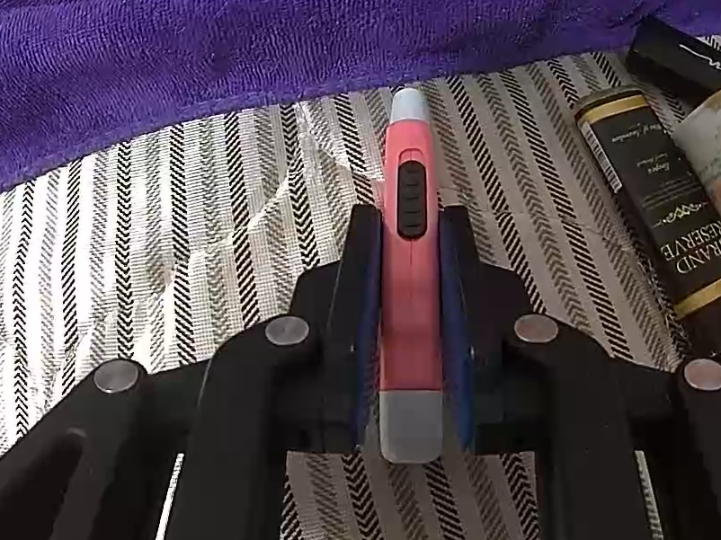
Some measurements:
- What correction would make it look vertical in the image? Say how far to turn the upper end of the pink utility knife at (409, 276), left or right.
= Turn it 1 deg right.
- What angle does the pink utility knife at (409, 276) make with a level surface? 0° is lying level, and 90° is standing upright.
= 3 deg.
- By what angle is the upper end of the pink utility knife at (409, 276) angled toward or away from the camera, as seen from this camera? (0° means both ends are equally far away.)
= 17 deg away.
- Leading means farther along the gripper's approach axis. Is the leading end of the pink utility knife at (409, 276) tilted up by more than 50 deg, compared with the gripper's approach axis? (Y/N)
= N
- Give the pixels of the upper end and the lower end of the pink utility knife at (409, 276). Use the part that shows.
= (406, 88) and (413, 462)
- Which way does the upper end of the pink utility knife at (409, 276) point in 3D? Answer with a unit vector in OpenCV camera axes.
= x=0.02, y=-0.96, z=0.27
